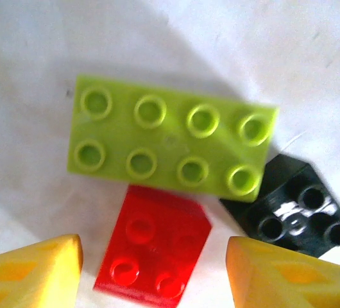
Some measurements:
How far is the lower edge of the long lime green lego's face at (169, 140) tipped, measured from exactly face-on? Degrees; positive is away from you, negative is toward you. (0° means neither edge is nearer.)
6

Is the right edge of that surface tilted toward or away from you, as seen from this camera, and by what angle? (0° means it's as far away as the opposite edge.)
away by 4 degrees

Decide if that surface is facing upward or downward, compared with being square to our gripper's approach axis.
up

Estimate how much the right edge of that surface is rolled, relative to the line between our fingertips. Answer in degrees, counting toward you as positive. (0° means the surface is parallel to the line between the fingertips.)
-1

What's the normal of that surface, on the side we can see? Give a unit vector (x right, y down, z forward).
x=0.08, y=0.16, z=-0.98

